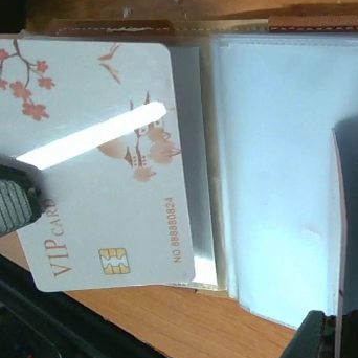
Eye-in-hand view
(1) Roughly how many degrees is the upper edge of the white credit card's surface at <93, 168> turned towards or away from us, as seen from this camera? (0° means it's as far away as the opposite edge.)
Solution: towards by 24°
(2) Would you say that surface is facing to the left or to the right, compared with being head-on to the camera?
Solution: left
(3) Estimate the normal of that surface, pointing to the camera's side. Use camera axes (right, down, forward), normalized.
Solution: x=-0.15, y=0.41, z=-0.90
